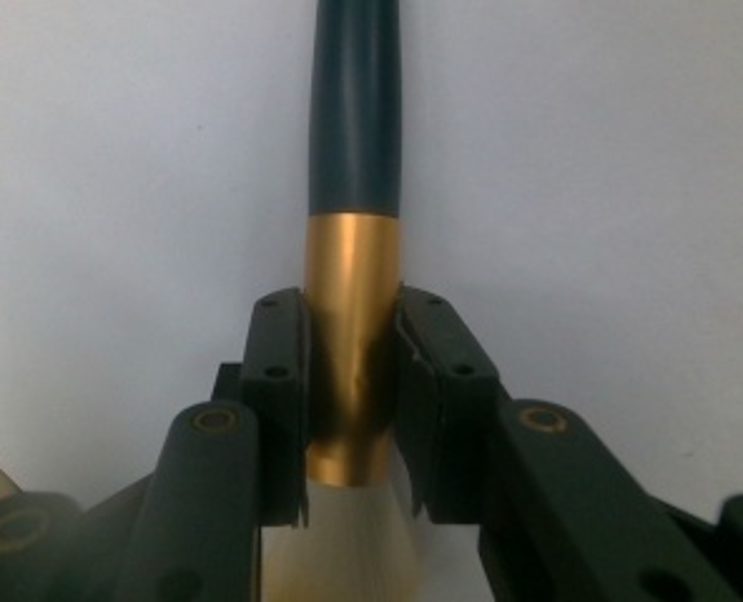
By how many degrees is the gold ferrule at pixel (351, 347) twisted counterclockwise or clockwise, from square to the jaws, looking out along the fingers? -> 1 degree counterclockwise
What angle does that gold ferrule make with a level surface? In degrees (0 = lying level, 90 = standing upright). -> 3 degrees
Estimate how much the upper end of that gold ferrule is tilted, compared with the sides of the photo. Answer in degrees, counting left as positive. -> 0
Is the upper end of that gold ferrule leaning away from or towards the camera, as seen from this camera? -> towards the camera
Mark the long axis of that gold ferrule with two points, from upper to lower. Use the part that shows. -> (352, 214) and (350, 484)
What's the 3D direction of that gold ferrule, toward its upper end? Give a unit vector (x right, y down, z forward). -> (0.01, -0.99, -0.12)
